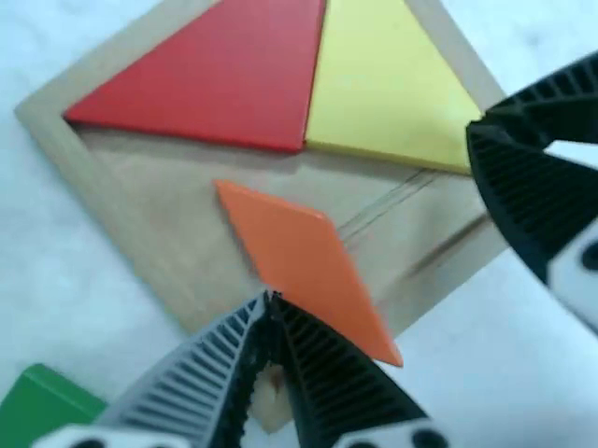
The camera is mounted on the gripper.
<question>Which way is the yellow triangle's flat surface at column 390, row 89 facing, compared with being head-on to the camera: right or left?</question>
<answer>Right</answer>
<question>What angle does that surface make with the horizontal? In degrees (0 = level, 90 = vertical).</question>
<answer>2°</answer>
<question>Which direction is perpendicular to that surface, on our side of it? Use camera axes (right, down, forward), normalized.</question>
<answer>[0.07, 0.05, -1.00]</answer>
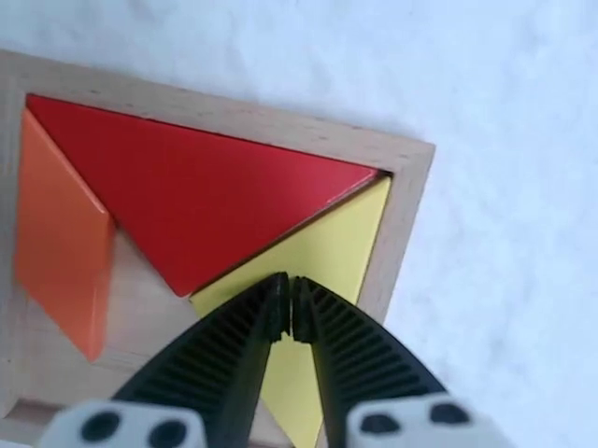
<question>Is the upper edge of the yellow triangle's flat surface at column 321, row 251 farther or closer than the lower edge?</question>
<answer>Closer</answer>
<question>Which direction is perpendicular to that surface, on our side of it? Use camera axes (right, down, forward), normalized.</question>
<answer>[-0.01, 0.28, -0.96]</answer>
